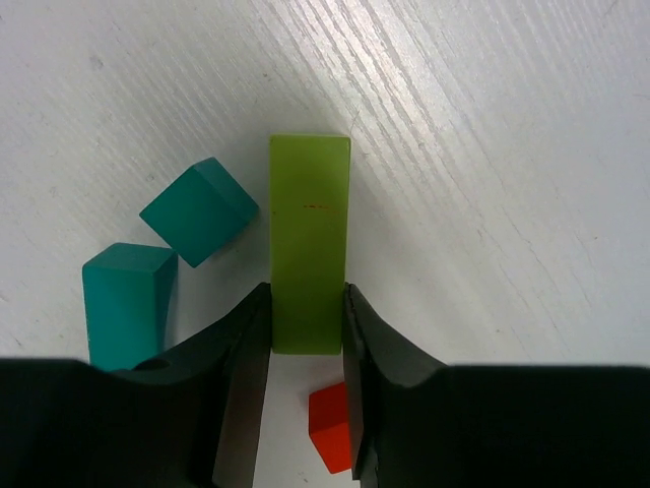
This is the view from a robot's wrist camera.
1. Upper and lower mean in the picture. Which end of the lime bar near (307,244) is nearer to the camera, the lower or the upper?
The upper end.
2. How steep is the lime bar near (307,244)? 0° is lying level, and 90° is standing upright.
3 degrees.
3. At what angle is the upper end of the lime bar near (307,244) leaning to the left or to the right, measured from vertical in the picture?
0 degrees.
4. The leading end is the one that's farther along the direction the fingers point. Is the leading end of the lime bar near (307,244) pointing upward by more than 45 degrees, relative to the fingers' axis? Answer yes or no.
Yes.
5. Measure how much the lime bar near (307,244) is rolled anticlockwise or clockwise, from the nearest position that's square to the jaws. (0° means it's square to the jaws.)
0 degrees.
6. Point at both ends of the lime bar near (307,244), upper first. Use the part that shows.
(306,134) and (308,354)
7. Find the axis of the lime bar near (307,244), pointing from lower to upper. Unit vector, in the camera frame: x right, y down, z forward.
x=0.01, y=-0.96, z=-0.28
